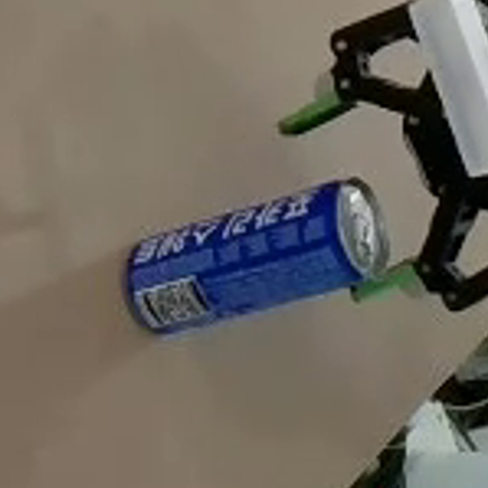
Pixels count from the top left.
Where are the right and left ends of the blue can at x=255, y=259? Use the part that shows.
x=384, y=224 and x=126, y=297

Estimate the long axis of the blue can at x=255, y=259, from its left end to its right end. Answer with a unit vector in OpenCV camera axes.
[0.84, -0.24, -0.48]

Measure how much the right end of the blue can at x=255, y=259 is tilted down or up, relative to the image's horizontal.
Up by 16°.

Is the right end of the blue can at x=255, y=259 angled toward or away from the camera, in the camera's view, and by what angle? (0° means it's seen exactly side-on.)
Toward by 29°.

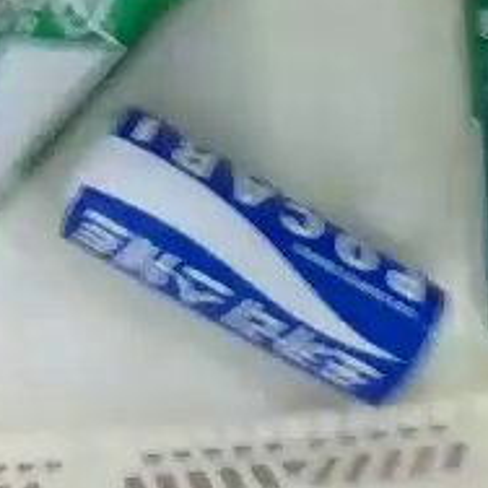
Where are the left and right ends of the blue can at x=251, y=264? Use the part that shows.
x=84, y=164 and x=420, y=361

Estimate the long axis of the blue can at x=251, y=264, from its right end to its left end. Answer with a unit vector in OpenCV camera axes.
[-0.86, -0.50, -0.11]

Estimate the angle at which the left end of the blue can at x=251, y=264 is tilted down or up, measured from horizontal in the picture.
Up by 30°.

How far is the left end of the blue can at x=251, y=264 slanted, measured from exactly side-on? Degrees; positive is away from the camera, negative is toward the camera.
-7

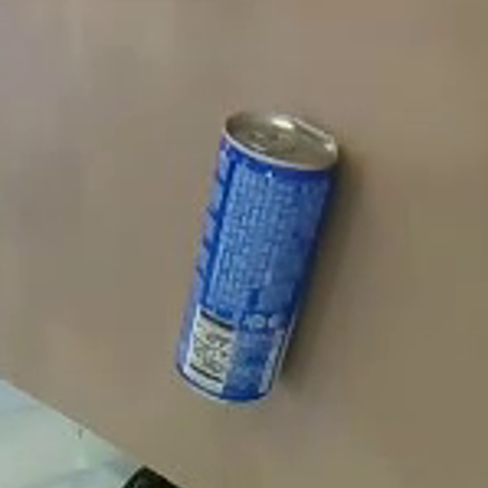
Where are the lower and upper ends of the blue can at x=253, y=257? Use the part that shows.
x=217, y=399 and x=287, y=115

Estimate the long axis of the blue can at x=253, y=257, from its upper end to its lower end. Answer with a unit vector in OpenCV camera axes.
[-0.22, 0.87, 0.45]

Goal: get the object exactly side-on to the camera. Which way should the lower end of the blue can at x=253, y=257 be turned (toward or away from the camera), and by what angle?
Turn it toward the camera by 28°.

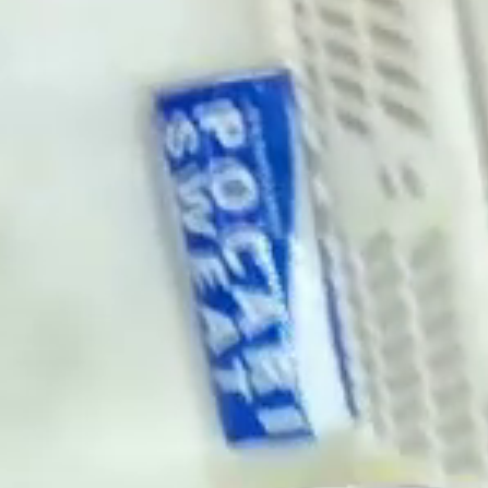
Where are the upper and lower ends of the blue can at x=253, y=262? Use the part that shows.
x=217, y=78 and x=289, y=446

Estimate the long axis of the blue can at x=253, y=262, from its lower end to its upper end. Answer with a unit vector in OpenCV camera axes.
[-0.19, -0.98, -0.03]

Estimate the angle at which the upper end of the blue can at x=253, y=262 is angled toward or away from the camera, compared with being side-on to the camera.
Toward by 3°.

